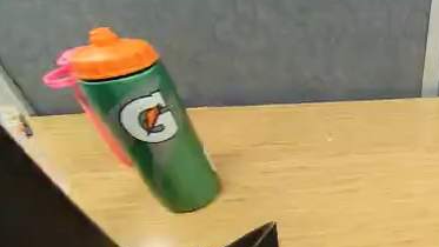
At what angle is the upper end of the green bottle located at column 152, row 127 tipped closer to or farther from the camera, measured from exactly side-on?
26° closer to the camera
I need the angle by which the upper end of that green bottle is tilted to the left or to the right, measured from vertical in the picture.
28° to the left
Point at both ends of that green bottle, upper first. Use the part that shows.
column 101, row 27 and column 196, row 209
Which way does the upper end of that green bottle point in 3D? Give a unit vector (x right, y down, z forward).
(-0.25, -0.86, -0.45)
